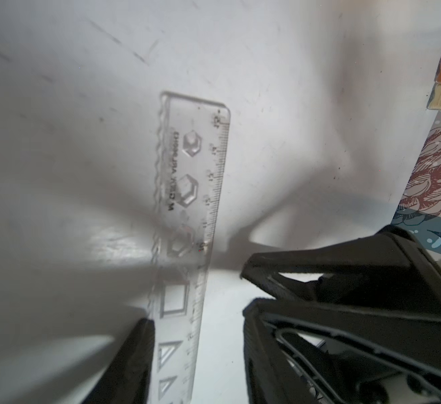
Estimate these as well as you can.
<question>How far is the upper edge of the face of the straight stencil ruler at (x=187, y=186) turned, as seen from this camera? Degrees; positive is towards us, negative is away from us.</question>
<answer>22</answer>
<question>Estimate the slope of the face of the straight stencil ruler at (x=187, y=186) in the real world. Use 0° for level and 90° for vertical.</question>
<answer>3 degrees</answer>
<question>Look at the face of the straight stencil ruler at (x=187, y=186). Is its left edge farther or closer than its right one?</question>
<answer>closer</answer>
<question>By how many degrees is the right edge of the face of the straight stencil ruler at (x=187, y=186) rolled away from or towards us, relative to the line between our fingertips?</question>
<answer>away by 36 degrees</answer>
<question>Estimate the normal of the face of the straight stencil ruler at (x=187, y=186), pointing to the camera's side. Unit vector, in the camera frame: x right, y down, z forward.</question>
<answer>[0.65, 0.36, -0.67]</answer>
